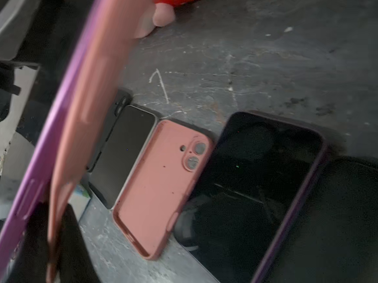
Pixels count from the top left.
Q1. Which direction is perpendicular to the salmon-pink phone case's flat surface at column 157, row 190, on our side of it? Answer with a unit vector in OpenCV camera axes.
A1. (-0.46, -0.31, -0.83)

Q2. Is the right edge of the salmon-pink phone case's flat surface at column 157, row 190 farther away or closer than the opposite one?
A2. Closer.

